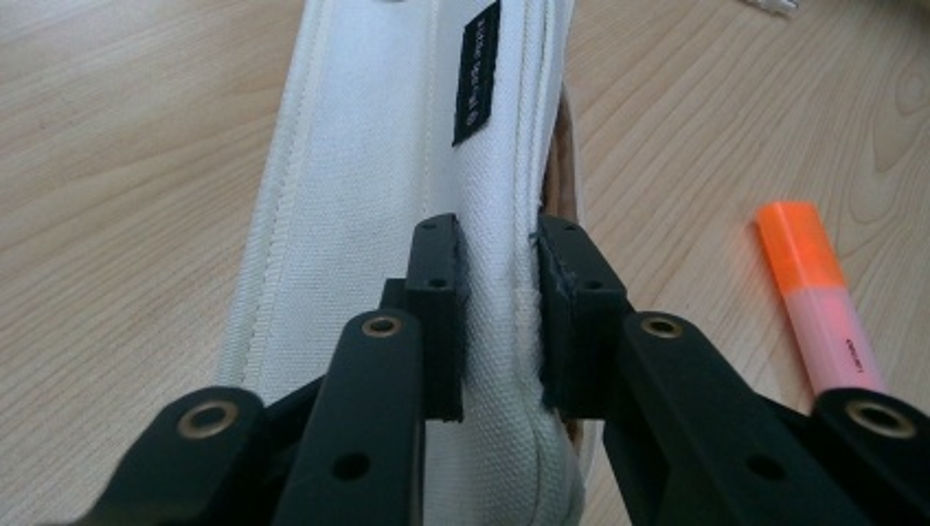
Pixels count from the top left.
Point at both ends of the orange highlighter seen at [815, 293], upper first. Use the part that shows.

[782, 200] and [852, 394]

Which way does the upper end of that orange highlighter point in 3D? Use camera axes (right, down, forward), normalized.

(-0.04, -0.92, 0.40)

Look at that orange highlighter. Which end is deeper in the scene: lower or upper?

Upper.

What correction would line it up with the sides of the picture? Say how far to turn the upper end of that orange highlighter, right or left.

Turn it 20° right.

